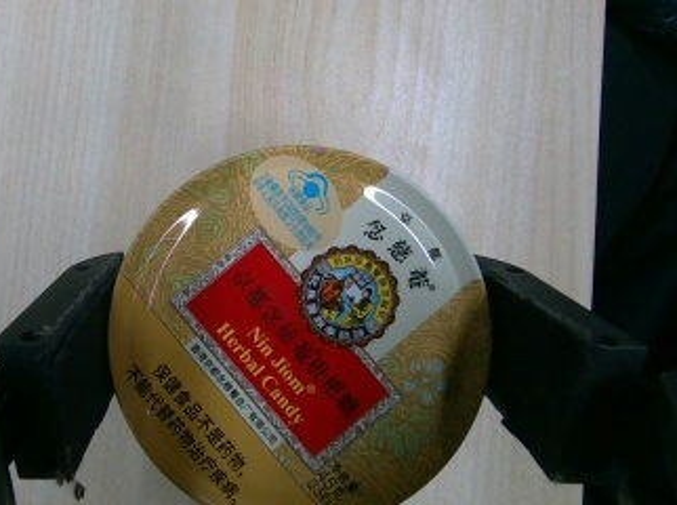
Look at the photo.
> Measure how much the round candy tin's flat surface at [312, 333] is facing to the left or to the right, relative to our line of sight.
8° right
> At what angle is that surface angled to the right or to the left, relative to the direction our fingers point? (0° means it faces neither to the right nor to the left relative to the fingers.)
0°
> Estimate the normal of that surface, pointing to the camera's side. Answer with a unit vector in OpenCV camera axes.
[0.19, 0.01, -0.98]
